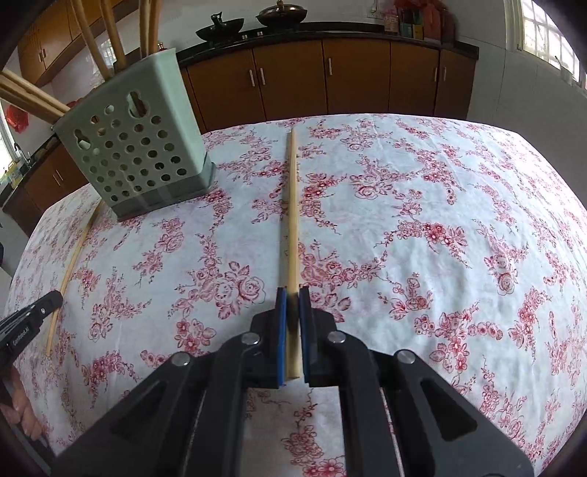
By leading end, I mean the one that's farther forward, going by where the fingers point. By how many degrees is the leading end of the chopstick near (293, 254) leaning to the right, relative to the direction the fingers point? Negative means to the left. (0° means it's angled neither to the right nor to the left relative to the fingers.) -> 0
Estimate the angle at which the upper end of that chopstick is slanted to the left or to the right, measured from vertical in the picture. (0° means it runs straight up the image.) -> 0°
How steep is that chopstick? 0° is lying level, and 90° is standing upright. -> 1°
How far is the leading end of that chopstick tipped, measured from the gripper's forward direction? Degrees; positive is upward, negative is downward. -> 37
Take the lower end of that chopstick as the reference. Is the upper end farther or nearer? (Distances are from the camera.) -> farther
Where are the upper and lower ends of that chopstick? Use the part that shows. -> (292, 128) and (293, 379)
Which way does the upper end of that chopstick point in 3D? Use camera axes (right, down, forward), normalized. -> x=0.00, y=-0.78, z=0.63
